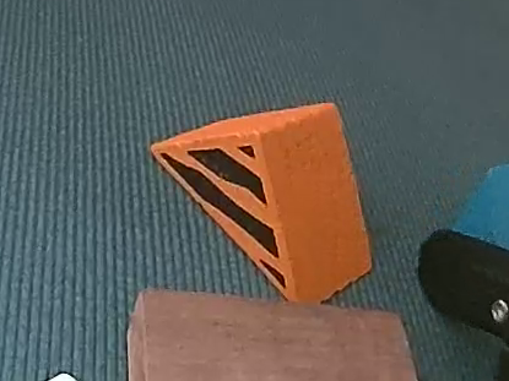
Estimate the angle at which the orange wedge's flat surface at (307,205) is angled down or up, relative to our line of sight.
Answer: 0 degrees
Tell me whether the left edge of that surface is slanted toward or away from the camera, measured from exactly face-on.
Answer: Toward
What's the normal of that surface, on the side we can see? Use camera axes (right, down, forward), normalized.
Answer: (0.67, -0.02, -0.74)
